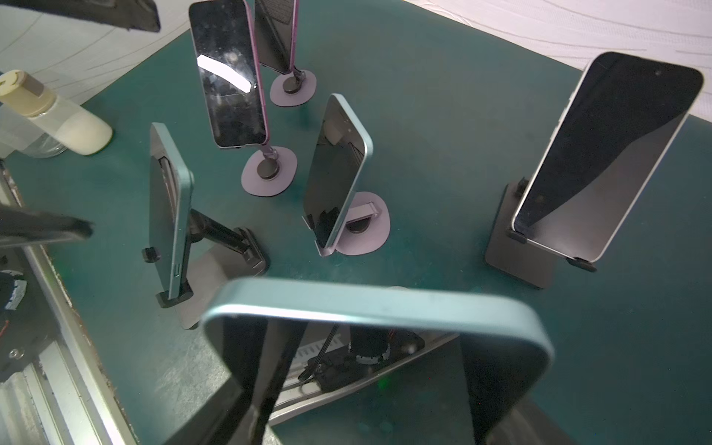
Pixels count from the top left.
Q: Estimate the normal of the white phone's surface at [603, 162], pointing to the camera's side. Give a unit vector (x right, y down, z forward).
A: (-0.42, 0.19, -0.89)
